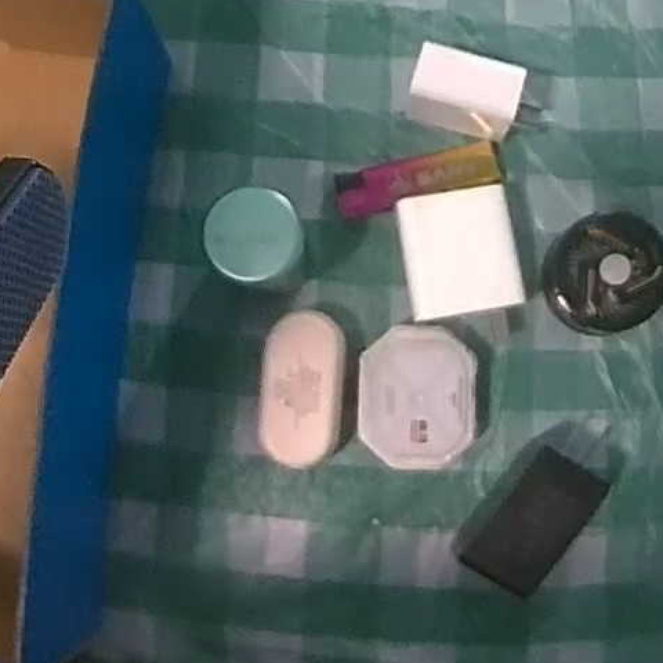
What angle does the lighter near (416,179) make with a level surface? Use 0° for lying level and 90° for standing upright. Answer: 2 degrees
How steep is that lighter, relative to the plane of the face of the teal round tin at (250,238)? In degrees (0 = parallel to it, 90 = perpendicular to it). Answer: 1 degree
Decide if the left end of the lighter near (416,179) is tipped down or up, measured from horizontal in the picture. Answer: down
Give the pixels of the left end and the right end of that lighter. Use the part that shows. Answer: (333,200) and (498,156)
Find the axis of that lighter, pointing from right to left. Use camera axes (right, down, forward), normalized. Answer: (-0.97, 0.26, -0.01)
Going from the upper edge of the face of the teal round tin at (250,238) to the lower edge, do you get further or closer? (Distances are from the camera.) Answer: closer
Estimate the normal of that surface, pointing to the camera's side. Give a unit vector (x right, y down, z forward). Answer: (-0.05, -0.11, -0.99)
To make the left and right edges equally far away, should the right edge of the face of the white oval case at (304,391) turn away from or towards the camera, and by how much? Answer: turn it 4 degrees away from the camera
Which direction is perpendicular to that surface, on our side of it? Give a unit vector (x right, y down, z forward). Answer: (-0.04, -0.06, -1.00)
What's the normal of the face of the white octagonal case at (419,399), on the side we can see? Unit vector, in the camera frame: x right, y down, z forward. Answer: (-0.04, -0.04, -1.00)
